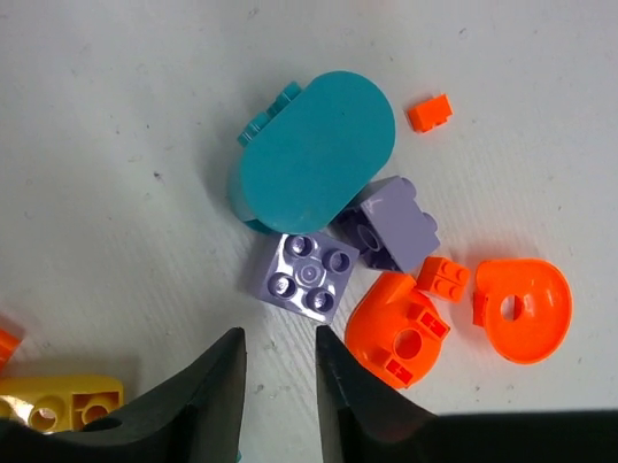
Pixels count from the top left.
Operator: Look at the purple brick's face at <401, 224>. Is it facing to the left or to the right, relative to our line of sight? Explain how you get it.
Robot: Normal (right, down, forward): (0.32, -0.02, -0.95)
Result: To the right.
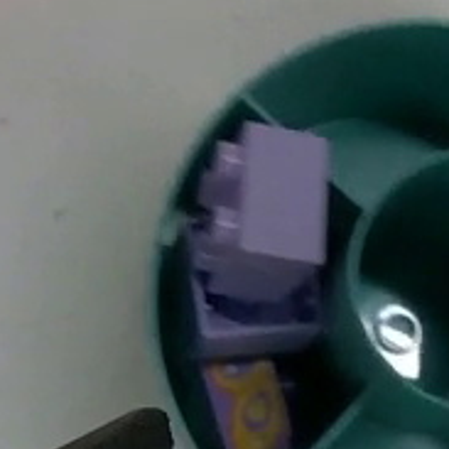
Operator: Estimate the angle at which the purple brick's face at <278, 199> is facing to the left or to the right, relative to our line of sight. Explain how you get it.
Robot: Normal (right, down, forward): (0.17, -0.26, -0.95)
Result: To the right by 13°.
